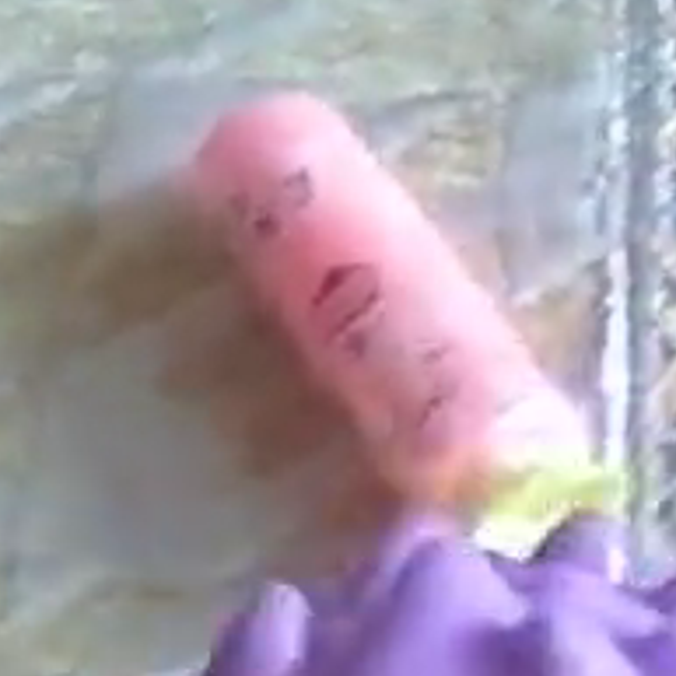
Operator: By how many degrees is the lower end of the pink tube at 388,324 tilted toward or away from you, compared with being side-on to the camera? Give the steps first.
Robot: Ends: lower 552,536; upper 224,112
Axis, upper to lower (right, down, forward): (0.45, 0.60, -0.66)
Result: 41° toward me.
